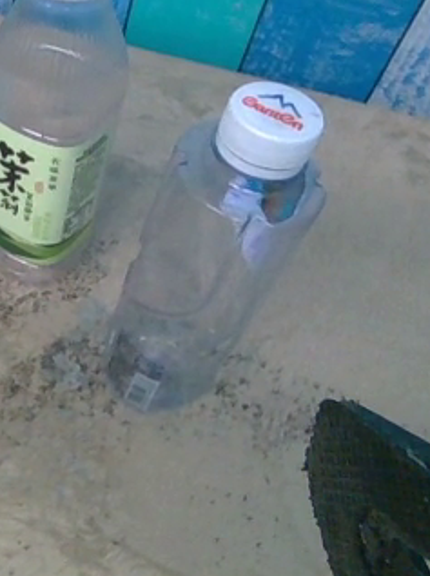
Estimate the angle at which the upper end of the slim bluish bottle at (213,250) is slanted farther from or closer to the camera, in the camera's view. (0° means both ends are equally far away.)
closer by 45°
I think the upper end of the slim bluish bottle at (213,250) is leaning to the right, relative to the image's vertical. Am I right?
yes
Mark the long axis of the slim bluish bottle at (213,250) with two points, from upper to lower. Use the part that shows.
(287,85) and (141,409)
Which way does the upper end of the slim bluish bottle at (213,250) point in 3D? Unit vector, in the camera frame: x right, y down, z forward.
x=0.30, y=-0.65, z=-0.70
